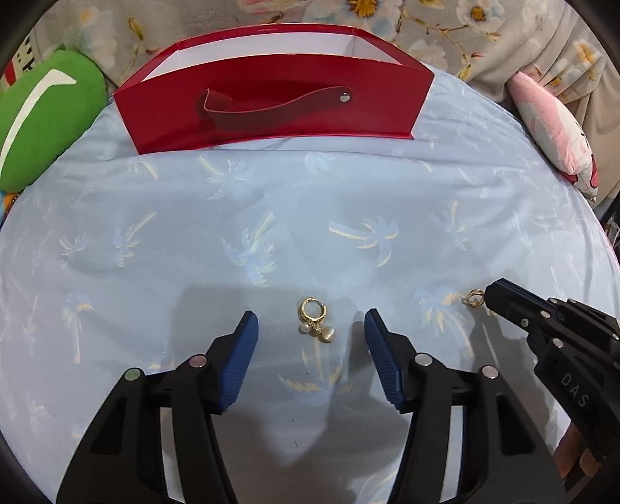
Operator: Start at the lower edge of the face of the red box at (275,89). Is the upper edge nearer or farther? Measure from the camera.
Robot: nearer
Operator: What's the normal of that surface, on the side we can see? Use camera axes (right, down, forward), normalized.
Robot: x=0.17, y=0.88, z=-0.45
